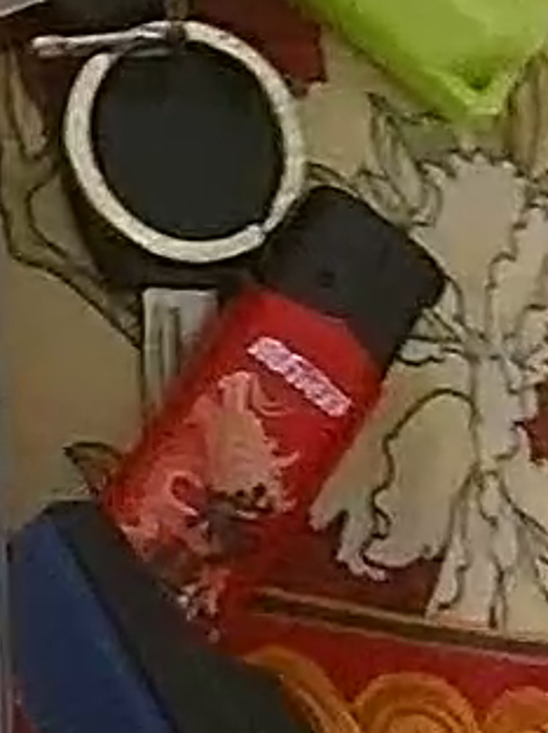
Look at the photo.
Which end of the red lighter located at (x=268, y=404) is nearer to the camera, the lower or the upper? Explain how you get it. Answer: Ends: lower (x=149, y=591); upper (x=377, y=210)
Axis, upper to lower (right, down, forward): (-0.48, 0.79, -0.37)
Result: the lower end
